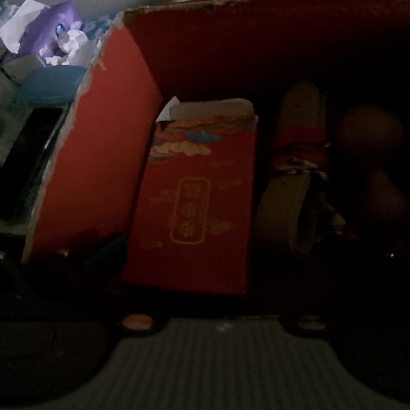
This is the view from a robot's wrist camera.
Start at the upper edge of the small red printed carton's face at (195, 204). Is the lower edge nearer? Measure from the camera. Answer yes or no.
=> yes
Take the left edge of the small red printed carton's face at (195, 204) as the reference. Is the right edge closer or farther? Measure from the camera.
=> closer
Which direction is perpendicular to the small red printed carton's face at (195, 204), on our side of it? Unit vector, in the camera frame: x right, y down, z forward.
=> (-0.21, -0.37, -0.90)
